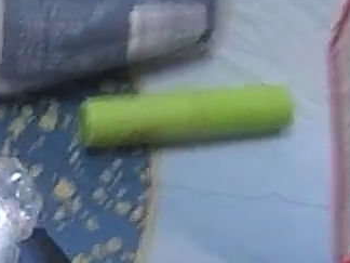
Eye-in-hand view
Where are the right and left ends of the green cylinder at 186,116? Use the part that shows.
292,107 and 79,124
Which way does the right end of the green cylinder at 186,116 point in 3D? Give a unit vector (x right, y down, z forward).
x=0.94, y=-0.07, z=0.34
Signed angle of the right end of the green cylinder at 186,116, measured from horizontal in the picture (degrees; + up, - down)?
5
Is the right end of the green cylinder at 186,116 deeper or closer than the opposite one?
Deeper.
